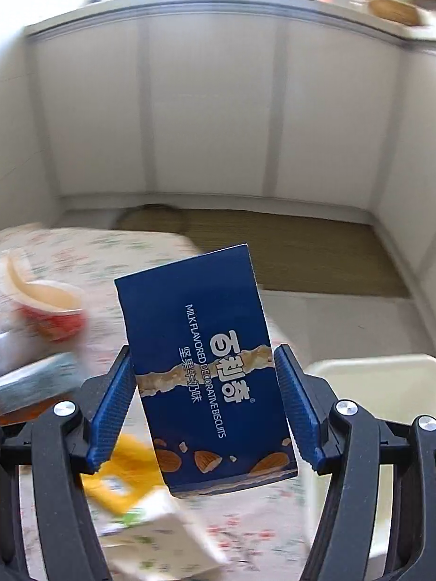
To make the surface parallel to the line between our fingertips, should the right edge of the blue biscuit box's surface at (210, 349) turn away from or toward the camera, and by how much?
Turn it away from the camera by 7°
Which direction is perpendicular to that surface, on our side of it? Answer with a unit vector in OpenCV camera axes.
(-0.07, -0.11, -0.99)
